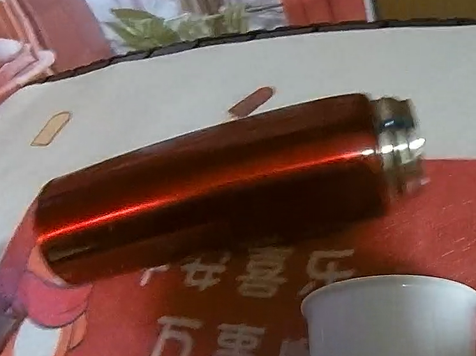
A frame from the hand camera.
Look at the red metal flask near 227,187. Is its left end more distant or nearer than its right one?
more distant
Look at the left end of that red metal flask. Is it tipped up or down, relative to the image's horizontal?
down
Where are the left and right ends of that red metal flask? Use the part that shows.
38,245 and 423,142
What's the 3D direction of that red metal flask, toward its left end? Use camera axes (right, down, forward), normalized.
[-0.92, 0.23, 0.32]
